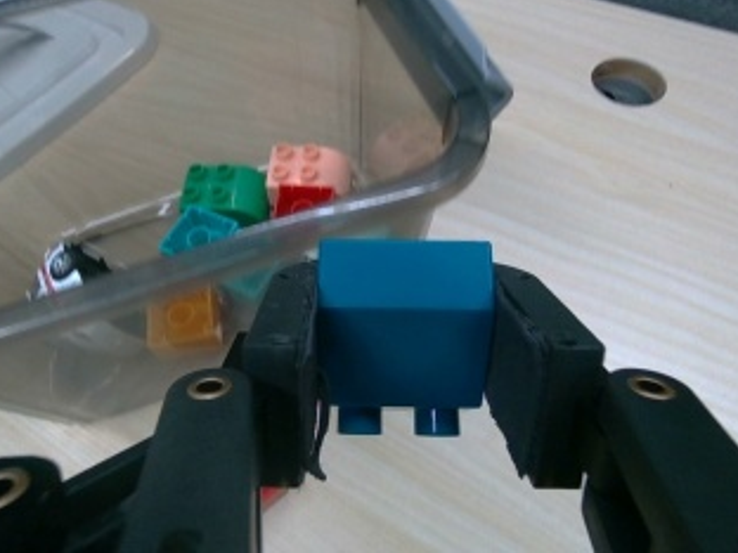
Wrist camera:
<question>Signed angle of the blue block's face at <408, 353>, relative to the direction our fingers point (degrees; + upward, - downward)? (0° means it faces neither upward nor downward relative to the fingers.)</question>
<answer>-4</answer>
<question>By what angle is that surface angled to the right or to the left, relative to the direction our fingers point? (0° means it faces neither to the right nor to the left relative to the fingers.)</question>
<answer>left by 2 degrees</answer>
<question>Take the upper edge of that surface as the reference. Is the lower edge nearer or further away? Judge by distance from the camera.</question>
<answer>further away</answer>
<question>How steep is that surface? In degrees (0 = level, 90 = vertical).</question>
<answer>51 degrees</answer>
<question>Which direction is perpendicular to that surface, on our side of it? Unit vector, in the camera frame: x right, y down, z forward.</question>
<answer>x=-0.01, y=0.37, z=-0.93</answer>
